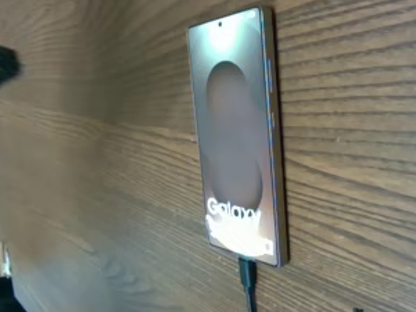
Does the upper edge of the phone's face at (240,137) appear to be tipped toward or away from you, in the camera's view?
Toward
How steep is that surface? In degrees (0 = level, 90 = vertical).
1 deg
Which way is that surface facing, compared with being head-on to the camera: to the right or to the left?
Left
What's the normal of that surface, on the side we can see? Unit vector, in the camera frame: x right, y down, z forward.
[-0.79, 0.16, -0.59]
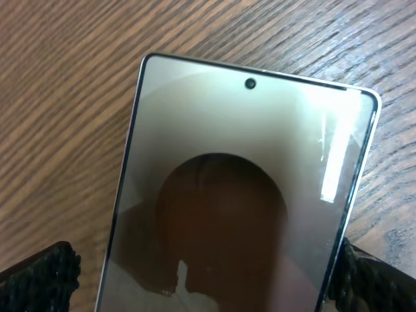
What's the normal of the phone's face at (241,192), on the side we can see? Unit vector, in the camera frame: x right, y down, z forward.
[-0.21, 0.05, -0.98]
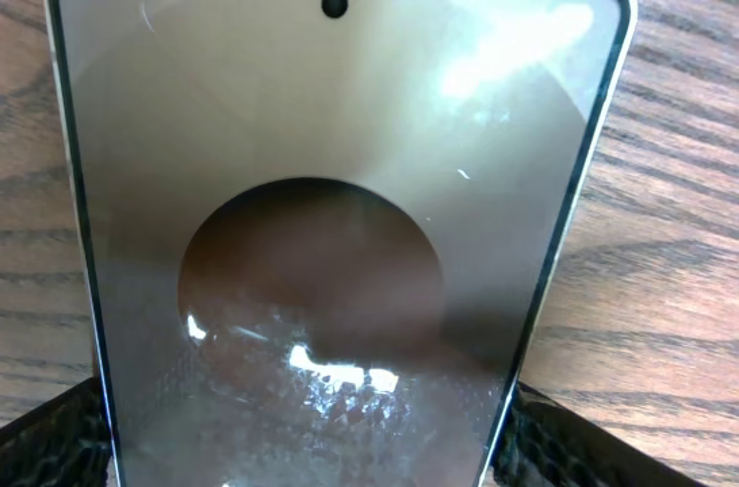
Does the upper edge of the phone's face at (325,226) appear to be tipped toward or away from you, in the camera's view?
Toward
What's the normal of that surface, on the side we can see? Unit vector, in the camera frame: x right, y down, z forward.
[0.11, 0.35, -0.93]
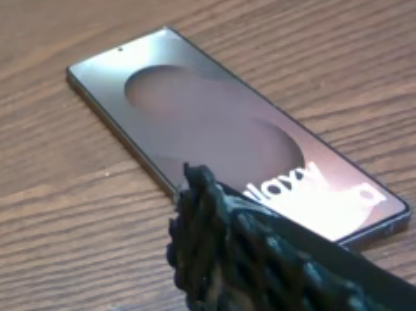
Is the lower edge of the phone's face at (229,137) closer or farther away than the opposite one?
Closer
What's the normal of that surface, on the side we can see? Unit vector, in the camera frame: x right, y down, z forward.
[0.04, -0.67, -0.74]
